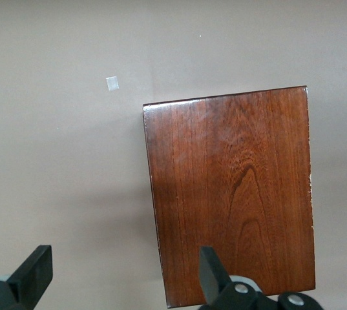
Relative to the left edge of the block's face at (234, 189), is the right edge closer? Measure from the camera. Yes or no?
No.
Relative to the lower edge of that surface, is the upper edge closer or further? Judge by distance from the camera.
Closer.
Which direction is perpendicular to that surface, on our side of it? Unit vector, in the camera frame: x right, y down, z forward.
[0.14, 0.10, -0.99]
